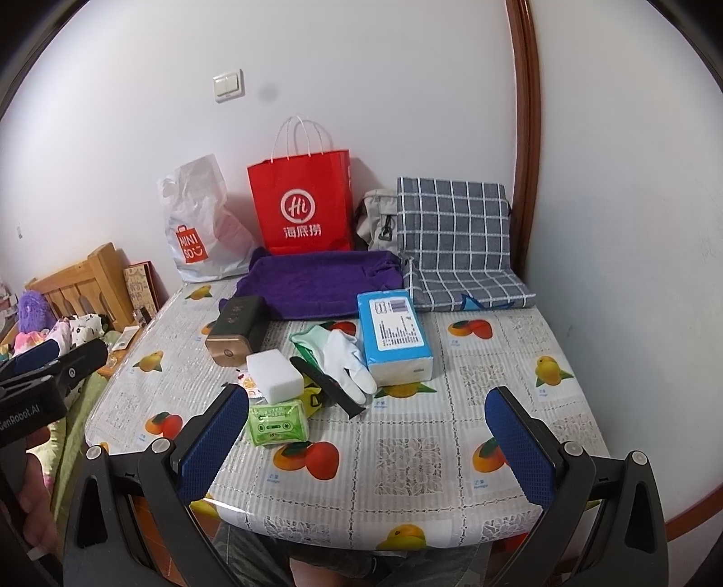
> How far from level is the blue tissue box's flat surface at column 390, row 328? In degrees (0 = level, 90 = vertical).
1 deg
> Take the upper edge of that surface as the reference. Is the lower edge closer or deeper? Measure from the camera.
closer
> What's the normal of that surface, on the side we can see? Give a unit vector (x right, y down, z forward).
(-0.07, -0.81, -0.59)
